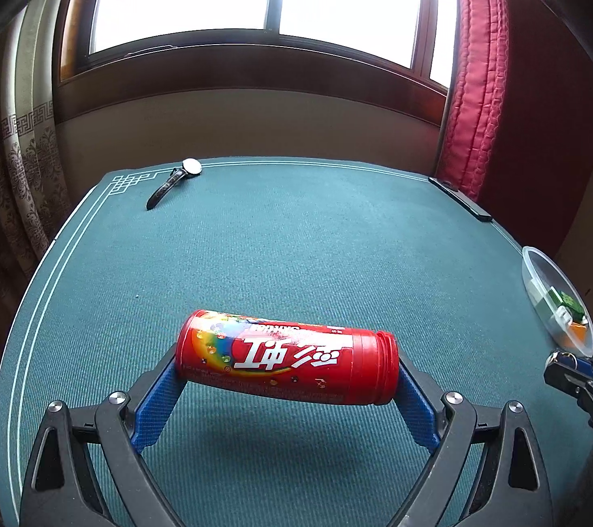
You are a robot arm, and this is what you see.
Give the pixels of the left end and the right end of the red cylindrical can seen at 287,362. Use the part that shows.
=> 177,340 and 398,372
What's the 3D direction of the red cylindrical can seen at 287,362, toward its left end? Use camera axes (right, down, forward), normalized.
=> x=-0.99, y=-0.12, z=0.04
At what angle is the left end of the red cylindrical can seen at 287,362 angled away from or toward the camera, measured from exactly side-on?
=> Away by 2 degrees
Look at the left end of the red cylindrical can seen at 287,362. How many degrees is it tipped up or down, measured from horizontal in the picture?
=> Up by 8 degrees
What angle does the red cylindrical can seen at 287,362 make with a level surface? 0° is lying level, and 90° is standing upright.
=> 4 degrees
